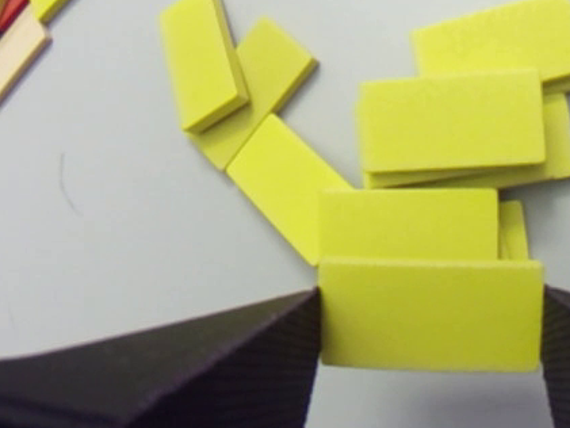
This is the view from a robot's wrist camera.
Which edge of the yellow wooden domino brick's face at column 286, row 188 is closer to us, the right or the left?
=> The right edge.
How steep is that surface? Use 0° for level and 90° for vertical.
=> 1°.
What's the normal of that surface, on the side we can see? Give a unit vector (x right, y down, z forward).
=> x=-0.44, y=0.02, z=-0.90
